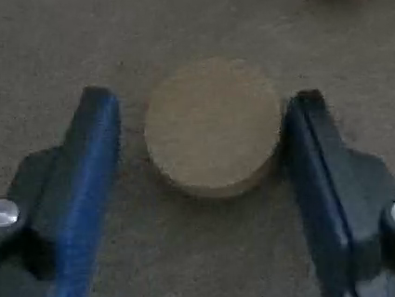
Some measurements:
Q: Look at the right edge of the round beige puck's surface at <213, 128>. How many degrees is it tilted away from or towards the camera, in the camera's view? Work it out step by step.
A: Normal (right, down, forward): x=-0.15, y=-0.28, z=-0.95
Result: Towards by 8 degrees.
